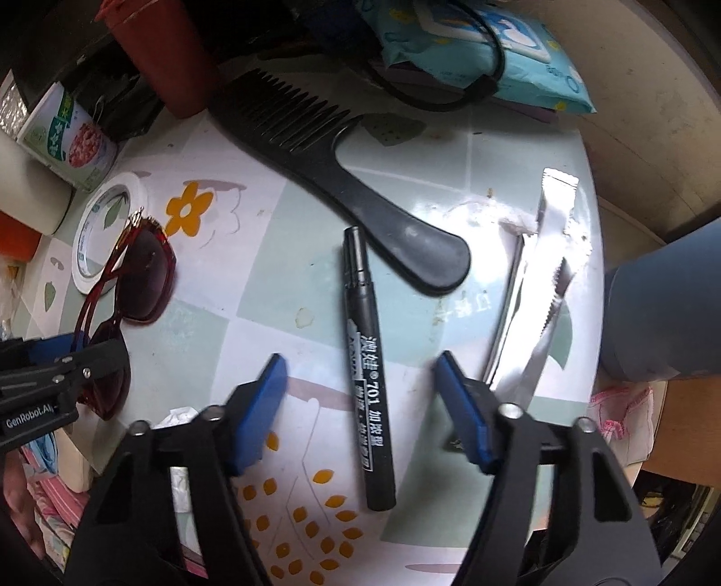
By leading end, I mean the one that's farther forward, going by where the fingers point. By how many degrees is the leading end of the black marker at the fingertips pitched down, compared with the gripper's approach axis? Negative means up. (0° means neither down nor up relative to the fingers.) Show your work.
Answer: Ends: upper (351, 226); lower (382, 512)
Axis, lower to upper (right, down, forward): [-0.10, -0.97, 0.20]
Fingers: [0.00, -0.27, 0.96]
Result: -63
